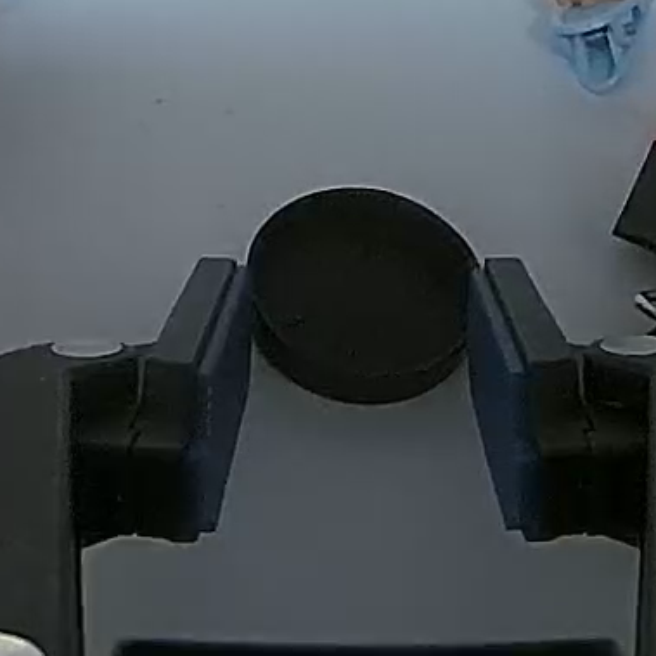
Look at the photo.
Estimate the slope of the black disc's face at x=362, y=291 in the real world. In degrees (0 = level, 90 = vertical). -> 3 deg
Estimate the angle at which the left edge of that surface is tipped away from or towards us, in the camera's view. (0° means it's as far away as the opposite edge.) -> Towards us by 7 deg
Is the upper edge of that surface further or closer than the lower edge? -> Further
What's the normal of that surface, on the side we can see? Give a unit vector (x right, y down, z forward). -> x=0.07, y=-0.59, z=-0.81
